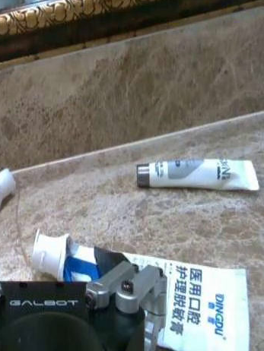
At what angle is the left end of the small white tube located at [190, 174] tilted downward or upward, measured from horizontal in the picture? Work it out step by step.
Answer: Ends: left [137, 174]; right [258, 174]
Result: 0°
